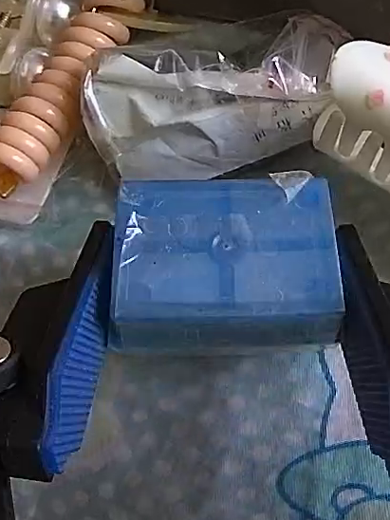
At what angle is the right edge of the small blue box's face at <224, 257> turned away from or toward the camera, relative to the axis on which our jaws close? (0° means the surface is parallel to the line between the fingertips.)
toward by 3 degrees
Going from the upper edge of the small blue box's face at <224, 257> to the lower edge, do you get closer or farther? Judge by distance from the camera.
closer
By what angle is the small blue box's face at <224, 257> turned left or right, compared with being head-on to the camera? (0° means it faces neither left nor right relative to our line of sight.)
left by 3 degrees
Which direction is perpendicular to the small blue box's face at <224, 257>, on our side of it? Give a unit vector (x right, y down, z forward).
(-0.10, -0.35, -0.93)
